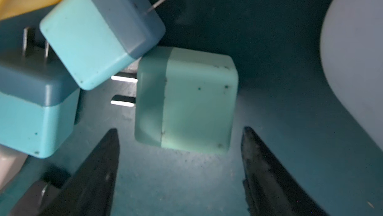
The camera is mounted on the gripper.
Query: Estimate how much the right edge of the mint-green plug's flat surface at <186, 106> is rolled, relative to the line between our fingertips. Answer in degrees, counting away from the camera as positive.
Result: -5
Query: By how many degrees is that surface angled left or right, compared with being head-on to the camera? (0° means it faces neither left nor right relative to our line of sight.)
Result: 3° left
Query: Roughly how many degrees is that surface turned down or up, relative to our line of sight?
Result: 26° down
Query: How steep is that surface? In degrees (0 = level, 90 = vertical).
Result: 4°
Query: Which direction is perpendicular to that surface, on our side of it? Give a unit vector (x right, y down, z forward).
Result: x=-0.03, y=0.45, z=-0.89
